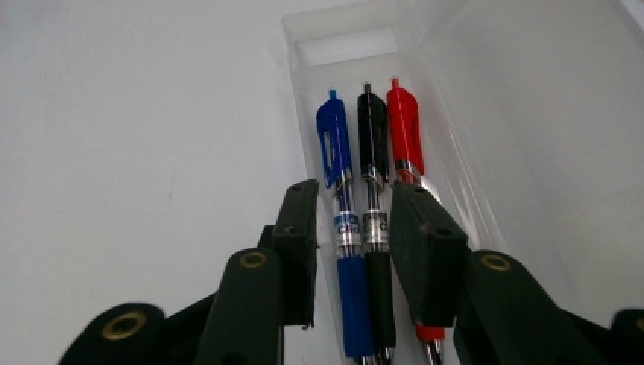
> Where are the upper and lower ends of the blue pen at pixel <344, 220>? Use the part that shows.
<329, 90> and <361, 363>
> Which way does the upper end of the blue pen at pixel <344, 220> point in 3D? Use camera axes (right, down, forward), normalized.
x=-0.08, y=-0.90, z=0.43
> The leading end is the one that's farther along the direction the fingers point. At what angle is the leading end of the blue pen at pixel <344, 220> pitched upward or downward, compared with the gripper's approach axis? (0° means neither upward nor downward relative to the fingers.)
Up by 46 degrees.
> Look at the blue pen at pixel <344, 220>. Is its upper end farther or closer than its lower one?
Farther.
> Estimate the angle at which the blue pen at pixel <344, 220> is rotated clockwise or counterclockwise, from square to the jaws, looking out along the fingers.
CCW by 7 degrees.
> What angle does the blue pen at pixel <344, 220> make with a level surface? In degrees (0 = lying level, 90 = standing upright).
3 degrees.
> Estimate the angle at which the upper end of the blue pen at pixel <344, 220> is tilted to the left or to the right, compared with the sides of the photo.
Left by 7 degrees.
